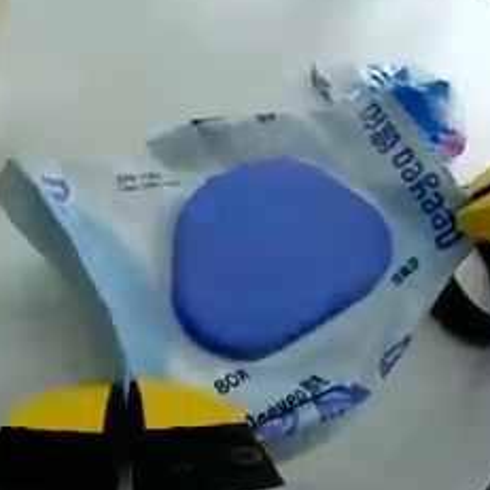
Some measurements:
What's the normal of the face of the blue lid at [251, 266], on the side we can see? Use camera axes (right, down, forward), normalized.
x=0.48, y=-0.50, z=-0.73
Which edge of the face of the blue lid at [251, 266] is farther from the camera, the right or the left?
right
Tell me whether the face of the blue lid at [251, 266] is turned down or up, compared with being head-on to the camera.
up
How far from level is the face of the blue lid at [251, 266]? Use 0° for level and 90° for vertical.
4 degrees
